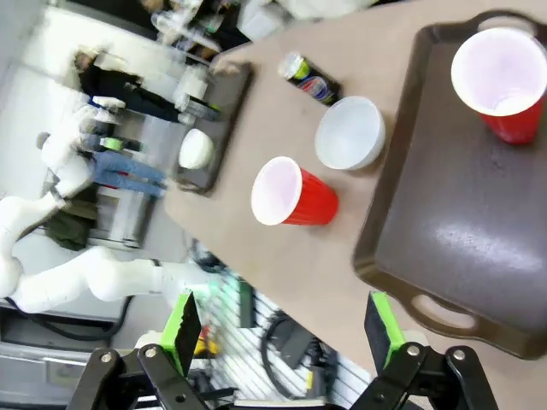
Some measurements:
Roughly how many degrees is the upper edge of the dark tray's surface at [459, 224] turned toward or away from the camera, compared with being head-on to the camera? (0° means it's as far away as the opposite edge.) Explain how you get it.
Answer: Normal (right, down, forward): (-0.76, -0.20, -0.62)
Result: away by 9 degrees
